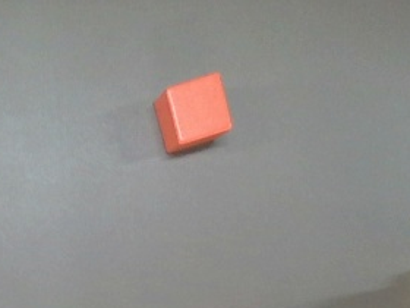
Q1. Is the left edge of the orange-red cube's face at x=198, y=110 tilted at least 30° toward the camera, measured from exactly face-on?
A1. No

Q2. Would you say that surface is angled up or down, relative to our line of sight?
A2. Up

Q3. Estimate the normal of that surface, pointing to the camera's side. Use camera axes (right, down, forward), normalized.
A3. (0.29, -0.15, -0.95)

